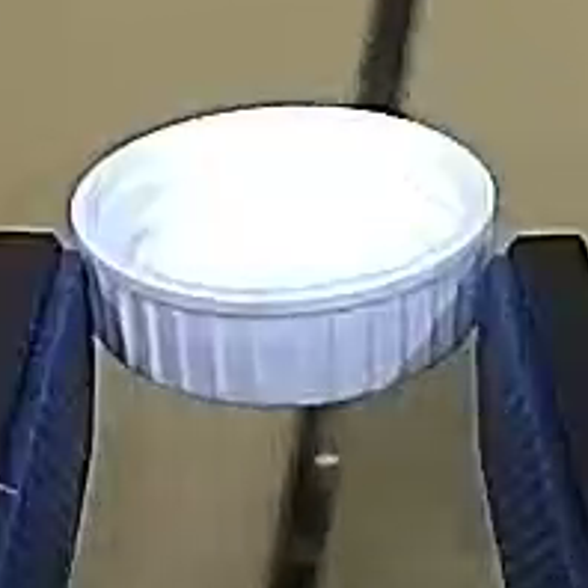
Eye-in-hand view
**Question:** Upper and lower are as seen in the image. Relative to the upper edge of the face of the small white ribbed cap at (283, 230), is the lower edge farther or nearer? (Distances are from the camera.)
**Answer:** nearer

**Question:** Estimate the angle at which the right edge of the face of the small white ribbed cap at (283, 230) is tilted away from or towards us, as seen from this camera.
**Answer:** 3 degrees towards

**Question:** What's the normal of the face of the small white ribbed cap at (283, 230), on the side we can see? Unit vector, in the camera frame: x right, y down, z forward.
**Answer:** x=-0.02, y=-0.80, z=-0.59

